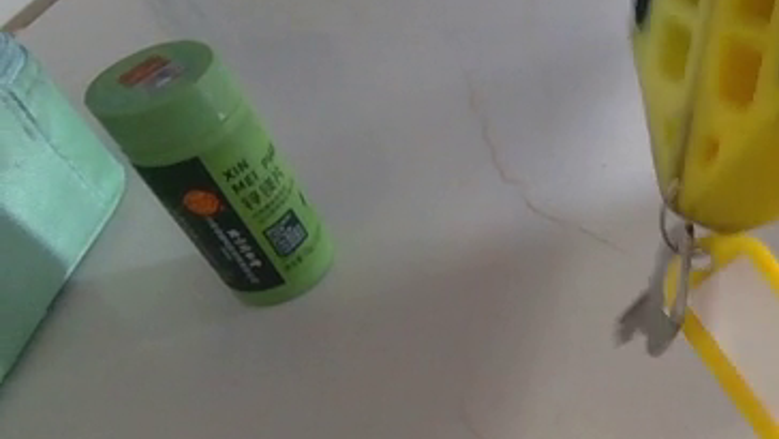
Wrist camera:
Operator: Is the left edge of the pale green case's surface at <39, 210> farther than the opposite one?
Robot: no
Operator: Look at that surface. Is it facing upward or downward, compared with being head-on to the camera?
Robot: up
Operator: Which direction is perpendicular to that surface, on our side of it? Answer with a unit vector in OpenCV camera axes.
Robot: (0.91, -0.12, -0.38)
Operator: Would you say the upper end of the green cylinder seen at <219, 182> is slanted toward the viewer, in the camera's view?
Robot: yes
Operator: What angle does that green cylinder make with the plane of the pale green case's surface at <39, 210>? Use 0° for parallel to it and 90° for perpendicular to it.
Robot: 0°
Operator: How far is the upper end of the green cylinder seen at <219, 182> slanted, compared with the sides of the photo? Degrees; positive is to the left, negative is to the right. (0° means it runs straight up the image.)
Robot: 33
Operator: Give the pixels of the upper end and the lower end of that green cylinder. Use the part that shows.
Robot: <136, 52> and <294, 299>
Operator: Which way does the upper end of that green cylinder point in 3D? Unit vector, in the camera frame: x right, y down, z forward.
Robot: (-0.34, -0.75, -0.56)
